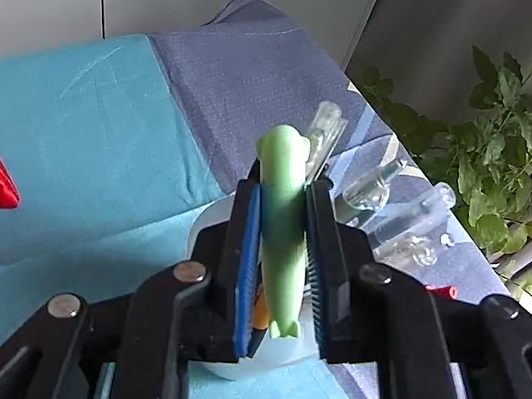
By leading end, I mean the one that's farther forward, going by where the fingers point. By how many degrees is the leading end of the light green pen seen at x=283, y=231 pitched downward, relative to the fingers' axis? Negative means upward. -66
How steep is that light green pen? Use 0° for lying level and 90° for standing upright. 36 deg
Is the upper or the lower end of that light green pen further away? the lower end
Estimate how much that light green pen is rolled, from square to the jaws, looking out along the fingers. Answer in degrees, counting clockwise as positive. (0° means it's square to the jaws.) -2
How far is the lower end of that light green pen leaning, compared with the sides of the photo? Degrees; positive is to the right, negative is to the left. 1
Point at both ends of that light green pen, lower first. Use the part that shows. x=286, y=337 and x=281, y=125
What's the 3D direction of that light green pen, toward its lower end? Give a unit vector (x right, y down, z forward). (0.02, 0.99, 0.11)
